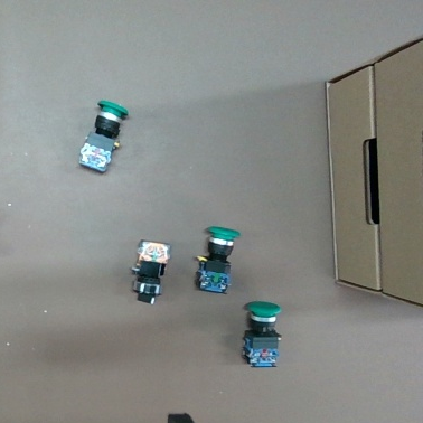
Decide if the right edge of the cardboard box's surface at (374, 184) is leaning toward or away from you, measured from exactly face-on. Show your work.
Normal (right, down, forward): [-0.96, 0.11, -0.26]
Result: Toward me.

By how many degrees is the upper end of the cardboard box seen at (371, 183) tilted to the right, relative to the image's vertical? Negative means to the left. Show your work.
Ends: upper (367, 54); lower (376, 304)
Result: -2

